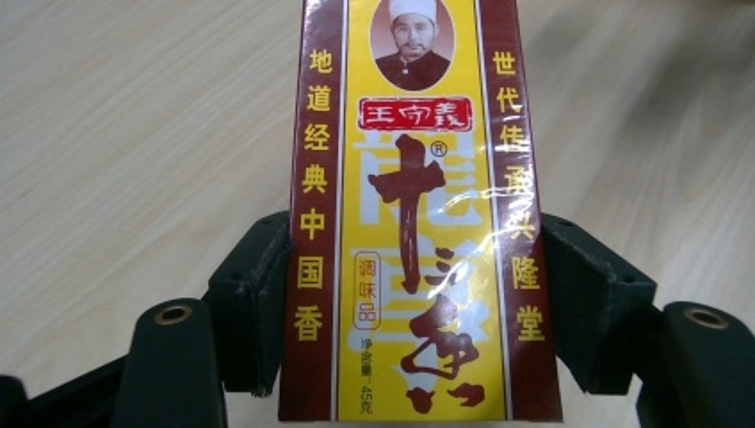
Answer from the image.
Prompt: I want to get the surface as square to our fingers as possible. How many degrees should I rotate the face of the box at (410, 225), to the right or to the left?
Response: turn it 1 deg left

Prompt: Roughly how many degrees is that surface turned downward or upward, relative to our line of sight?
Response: 14 deg up

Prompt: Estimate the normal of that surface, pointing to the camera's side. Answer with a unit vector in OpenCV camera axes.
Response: x=0.01, y=-0.26, z=-0.97

